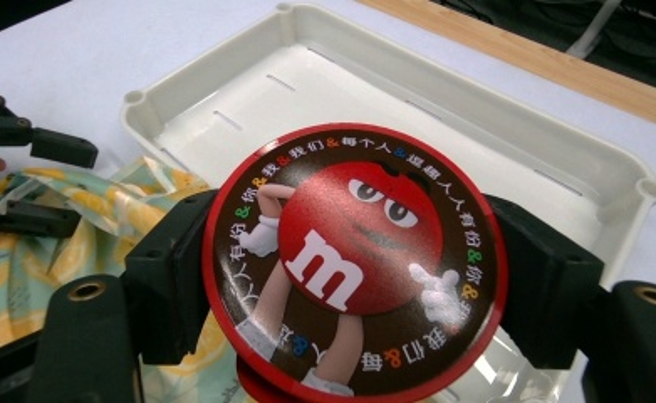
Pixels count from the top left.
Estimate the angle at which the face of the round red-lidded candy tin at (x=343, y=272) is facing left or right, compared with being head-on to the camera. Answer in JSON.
{"direction": "right", "degrees": 6}
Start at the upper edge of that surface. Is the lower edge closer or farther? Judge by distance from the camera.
Closer.
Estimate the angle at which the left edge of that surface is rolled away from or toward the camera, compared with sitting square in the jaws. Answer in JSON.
{"direction": "none", "degrees": 0}
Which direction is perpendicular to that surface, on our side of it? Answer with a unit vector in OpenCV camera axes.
(0.06, -0.45, -0.89)
